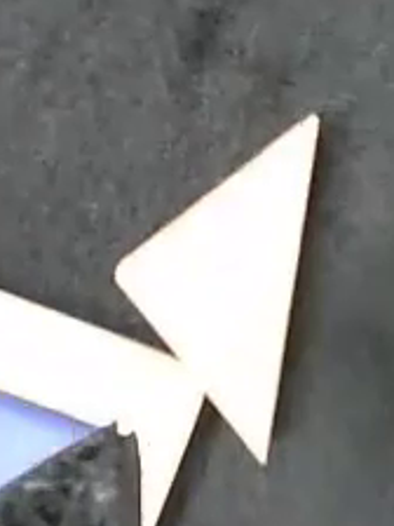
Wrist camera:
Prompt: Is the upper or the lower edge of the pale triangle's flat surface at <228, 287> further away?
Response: lower

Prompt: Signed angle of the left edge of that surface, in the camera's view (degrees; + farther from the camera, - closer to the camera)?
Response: 1

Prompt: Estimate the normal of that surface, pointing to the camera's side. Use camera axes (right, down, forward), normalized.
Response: x=-0.05, y=0.20, z=-0.98

